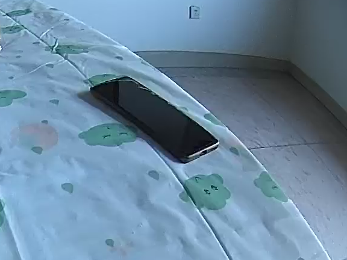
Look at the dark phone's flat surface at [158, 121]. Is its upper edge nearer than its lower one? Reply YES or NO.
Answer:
NO
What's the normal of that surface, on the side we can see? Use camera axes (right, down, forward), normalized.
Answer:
[0.22, -0.80, -0.56]
